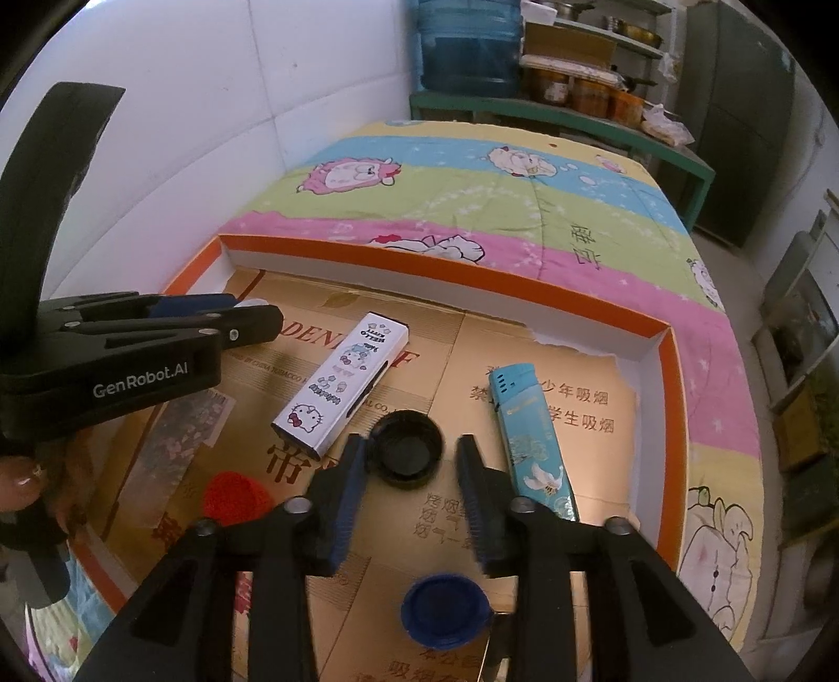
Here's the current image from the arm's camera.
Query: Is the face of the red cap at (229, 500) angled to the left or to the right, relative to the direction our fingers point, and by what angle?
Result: To the left by 6 degrees
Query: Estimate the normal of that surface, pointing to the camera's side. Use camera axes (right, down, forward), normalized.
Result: (-0.06, -0.54, -0.84)
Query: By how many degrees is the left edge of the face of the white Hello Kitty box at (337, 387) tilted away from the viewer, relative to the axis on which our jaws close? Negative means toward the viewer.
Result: -2
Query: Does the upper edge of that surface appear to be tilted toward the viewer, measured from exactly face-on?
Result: No
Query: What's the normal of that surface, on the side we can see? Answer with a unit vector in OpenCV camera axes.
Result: (0.05, -0.66, -0.75)
